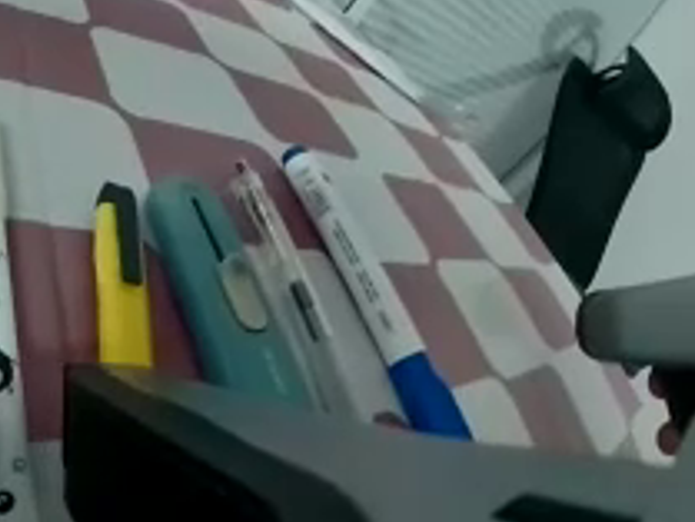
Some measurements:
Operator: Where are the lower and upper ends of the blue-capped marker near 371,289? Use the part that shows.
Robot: 445,448 and 290,147
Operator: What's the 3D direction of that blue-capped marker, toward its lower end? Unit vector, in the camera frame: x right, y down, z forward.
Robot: (0.44, 0.84, -0.32)
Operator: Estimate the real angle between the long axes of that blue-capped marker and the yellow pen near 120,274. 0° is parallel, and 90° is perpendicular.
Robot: 8 degrees
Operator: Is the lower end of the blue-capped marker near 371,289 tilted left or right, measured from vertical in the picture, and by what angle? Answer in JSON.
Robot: {"direction": "right", "degrees": 27}
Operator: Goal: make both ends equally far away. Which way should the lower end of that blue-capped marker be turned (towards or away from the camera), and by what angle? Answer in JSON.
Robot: {"turn": "away", "degrees": 17}
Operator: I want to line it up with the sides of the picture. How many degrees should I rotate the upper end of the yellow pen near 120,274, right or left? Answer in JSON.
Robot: {"turn": "right", "degrees": 5}
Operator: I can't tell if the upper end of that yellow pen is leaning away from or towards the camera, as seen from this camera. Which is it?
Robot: Away
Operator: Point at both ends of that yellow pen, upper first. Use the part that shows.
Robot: 111,184 and 128,369
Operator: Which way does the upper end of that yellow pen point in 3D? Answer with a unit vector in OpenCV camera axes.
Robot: (-0.31, -0.87, 0.38)
